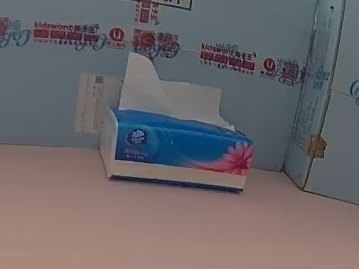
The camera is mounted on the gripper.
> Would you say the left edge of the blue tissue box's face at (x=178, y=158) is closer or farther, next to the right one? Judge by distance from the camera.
closer
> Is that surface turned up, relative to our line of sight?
no
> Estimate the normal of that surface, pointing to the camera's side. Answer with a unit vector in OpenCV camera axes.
(0.28, 0.24, -0.93)
